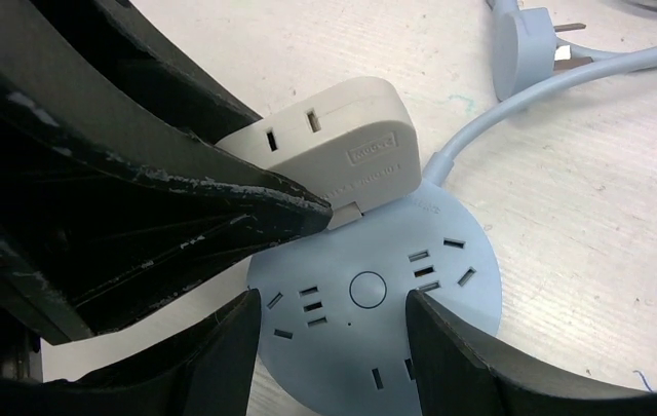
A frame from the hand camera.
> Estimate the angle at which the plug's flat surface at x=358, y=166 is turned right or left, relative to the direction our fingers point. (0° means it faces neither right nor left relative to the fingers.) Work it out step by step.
Normal (right, down, forward): x=0.29, y=0.82, z=-0.49
Fingers: x=0.02, y=-0.69, z=0.72
Result: right by 18 degrees
